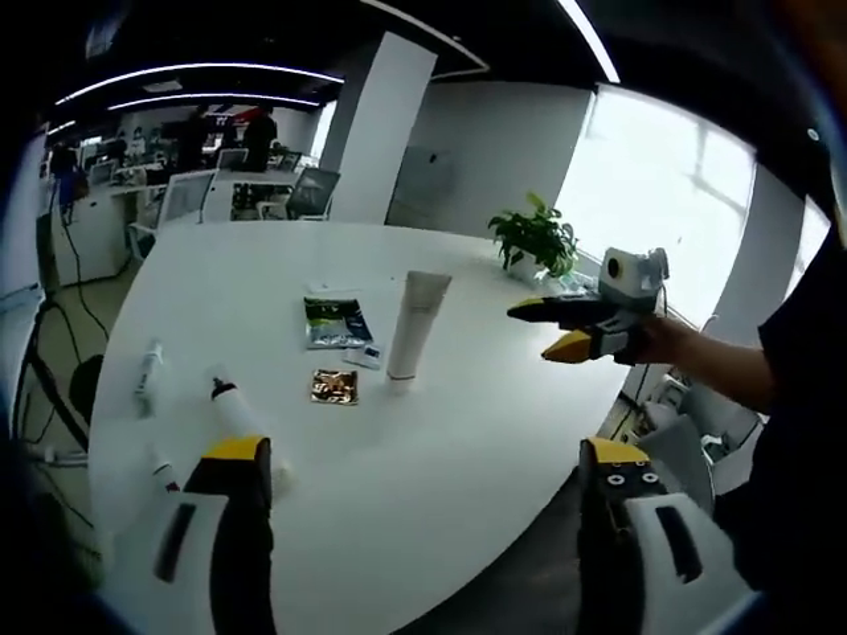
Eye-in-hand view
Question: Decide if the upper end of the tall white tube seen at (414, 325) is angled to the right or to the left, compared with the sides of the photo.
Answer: Right

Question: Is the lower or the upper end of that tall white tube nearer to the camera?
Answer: Upper

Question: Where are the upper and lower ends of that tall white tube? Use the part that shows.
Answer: (431, 269) and (397, 381)

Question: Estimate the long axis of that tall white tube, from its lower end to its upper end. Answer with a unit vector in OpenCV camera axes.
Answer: (0.27, -0.85, -0.44)

